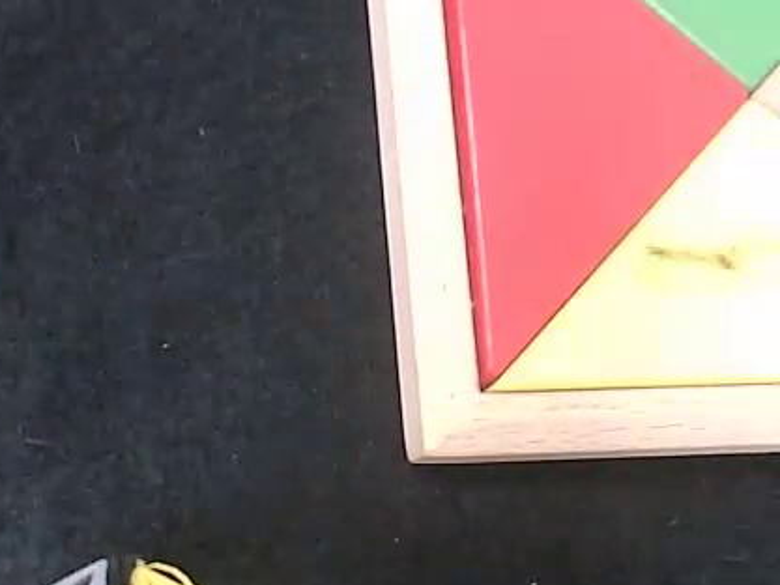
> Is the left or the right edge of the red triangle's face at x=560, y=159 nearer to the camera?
Left
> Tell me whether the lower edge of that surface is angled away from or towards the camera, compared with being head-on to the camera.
Towards
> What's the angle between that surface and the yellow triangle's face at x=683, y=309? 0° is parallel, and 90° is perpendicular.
3°
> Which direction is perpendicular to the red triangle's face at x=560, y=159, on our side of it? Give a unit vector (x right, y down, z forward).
[0.30, -0.24, -0.92]
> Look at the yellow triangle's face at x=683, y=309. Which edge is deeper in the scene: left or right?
Right
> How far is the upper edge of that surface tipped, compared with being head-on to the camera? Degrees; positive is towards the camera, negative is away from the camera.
-16
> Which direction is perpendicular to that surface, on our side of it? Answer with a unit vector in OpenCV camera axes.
[0.25, -0.27, -0.93]
